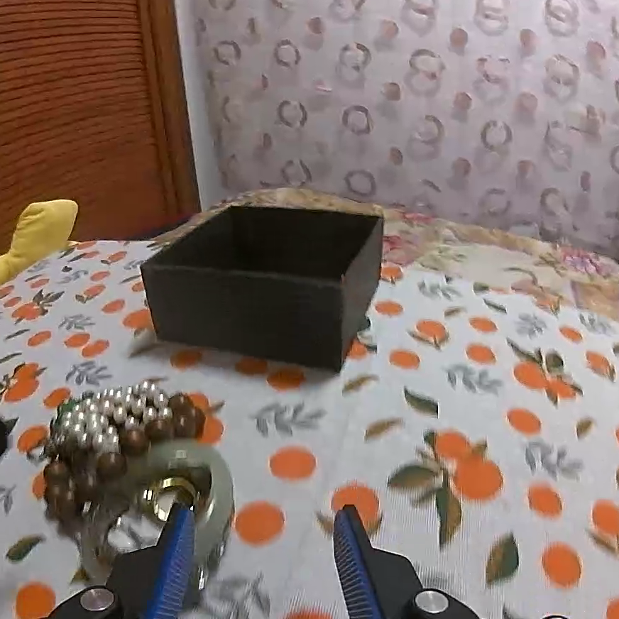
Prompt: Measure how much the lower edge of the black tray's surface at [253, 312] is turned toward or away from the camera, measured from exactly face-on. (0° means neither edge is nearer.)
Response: Away by 34 degrees.

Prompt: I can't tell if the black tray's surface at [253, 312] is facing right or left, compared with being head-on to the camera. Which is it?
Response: Left.

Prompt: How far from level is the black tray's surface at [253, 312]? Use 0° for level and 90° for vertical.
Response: 88 degrees.

